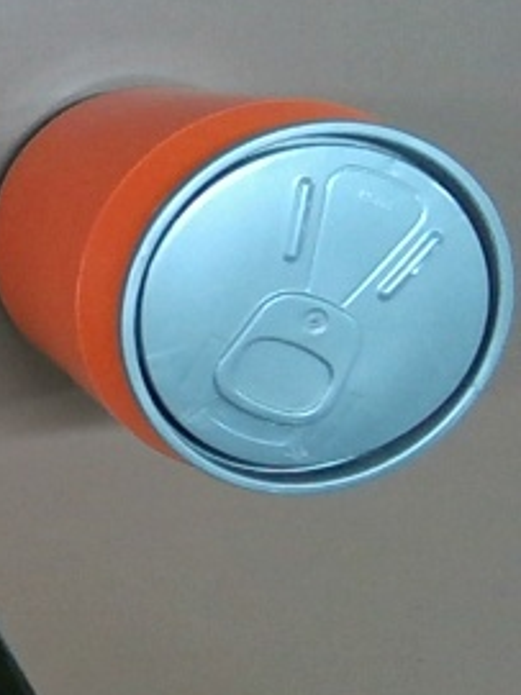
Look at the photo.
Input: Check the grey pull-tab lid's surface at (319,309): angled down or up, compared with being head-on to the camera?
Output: Down.
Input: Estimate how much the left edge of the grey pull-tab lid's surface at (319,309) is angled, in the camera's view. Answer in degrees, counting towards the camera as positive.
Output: 29
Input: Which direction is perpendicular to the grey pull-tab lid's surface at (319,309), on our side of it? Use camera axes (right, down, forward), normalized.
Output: [0.43, 0.28, -0.86]
